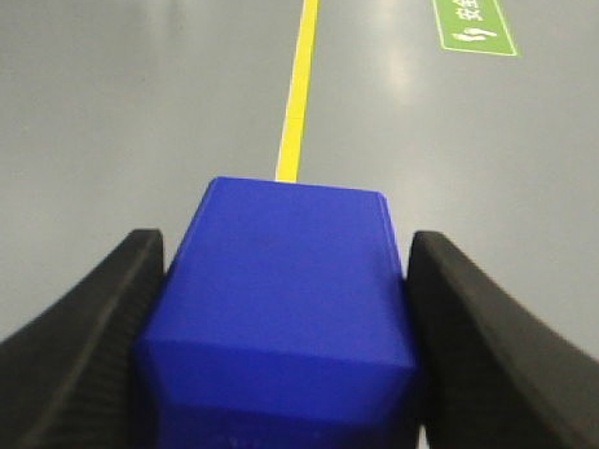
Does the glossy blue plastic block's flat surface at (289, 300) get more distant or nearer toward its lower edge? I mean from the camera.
Nearer.
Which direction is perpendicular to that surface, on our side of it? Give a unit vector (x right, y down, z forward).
[0.09, -0.92, -0.38]
